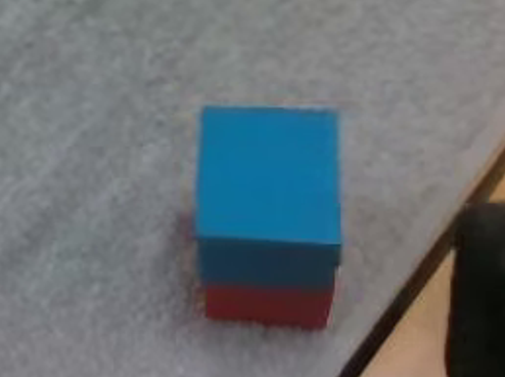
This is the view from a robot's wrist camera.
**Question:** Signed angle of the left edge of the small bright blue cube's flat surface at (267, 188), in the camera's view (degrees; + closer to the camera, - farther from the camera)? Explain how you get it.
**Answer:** Normal (right, down, forward): x=0.03, y=-0.37, z=-0.93
Result: 2

